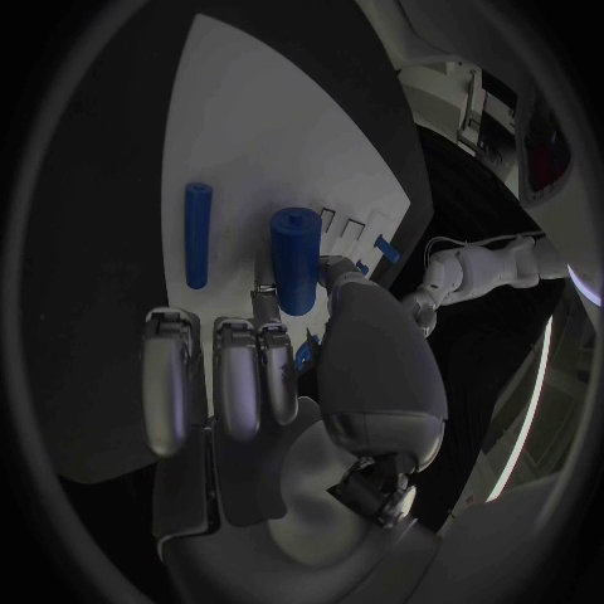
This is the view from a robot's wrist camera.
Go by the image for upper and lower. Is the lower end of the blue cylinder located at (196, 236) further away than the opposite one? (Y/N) Y
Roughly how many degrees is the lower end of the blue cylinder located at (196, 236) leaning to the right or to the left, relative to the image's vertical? 1 deg to the left
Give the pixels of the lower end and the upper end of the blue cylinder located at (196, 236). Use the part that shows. (197, 288) and (199, 184)
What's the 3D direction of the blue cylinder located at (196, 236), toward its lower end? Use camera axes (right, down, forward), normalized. (-0.33, 0.73, 0.59)
